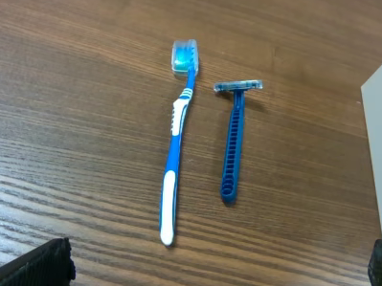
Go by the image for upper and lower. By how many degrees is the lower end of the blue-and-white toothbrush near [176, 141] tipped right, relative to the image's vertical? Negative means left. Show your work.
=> Ends: lower [161, 245]; upper [191, 39]
Result: -8
